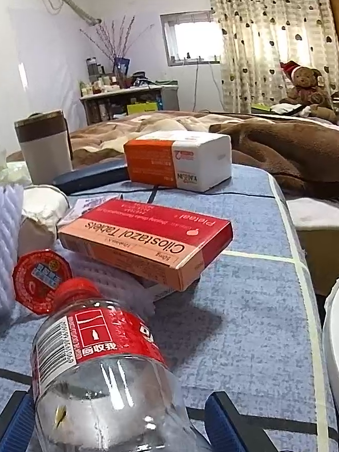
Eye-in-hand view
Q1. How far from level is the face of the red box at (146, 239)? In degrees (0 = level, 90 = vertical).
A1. 5 deg

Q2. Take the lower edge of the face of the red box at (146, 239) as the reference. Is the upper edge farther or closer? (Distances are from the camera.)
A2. Farther

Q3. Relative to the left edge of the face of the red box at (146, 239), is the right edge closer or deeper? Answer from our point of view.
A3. Closer

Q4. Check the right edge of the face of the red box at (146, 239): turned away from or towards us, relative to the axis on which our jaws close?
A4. Towards us

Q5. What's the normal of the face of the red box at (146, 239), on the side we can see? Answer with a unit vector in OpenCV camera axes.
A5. (-0.13, -0.87, -0.48)

